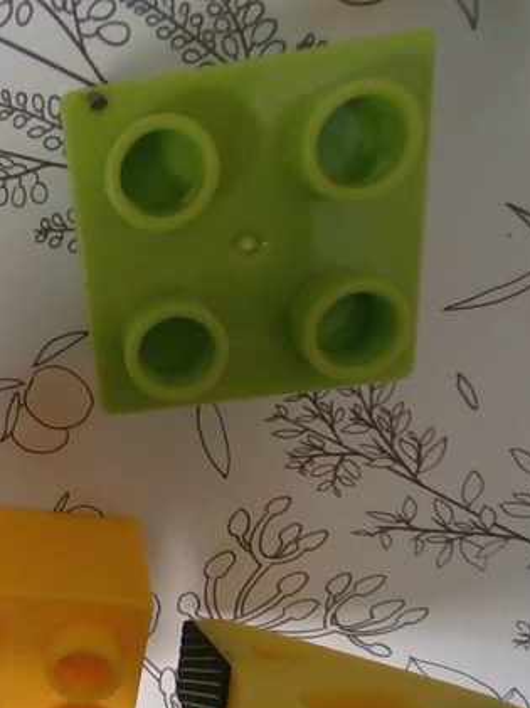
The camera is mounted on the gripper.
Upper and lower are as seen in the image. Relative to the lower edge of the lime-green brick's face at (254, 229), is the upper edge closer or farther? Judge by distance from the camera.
closer
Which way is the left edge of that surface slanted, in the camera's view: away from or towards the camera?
towards
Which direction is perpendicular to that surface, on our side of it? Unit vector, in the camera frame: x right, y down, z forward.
(0.23, 0.31, -0.92)
